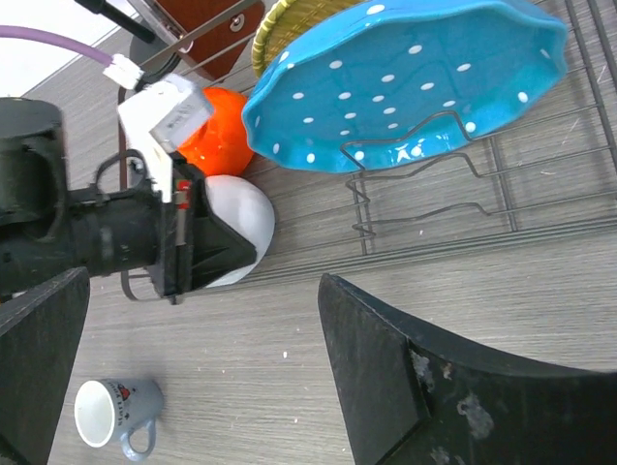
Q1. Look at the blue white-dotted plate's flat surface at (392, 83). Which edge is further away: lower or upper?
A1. the lower edge

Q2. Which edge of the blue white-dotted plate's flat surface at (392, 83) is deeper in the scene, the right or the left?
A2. the right edge

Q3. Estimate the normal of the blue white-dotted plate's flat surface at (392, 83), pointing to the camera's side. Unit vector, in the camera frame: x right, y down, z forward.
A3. (0.11, 0.97, -0.24)

